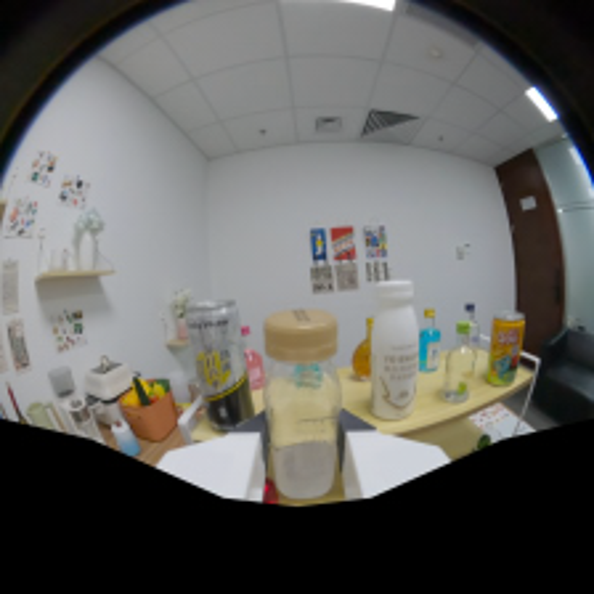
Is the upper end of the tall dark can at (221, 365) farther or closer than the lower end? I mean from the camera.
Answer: closer
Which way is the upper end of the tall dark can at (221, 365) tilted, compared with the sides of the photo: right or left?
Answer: left
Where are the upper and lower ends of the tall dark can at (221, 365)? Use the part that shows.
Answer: (210, 301) and (237, 429)
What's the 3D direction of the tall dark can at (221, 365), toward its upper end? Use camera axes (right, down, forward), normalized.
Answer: [-0.10, -0.99, -0.10]
